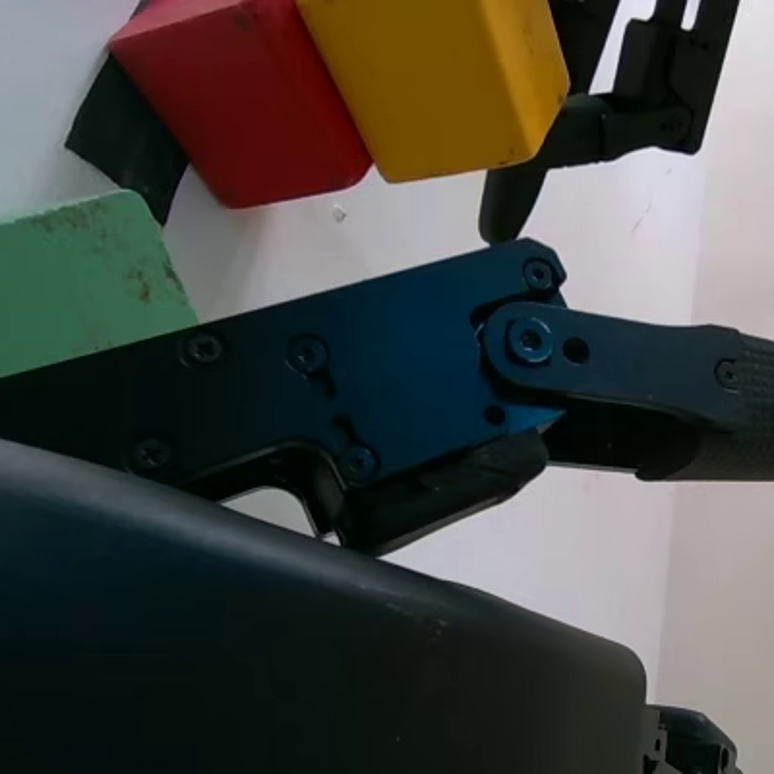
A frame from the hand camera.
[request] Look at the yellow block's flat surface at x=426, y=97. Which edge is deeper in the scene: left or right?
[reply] the left edge
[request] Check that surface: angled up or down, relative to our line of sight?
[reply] down
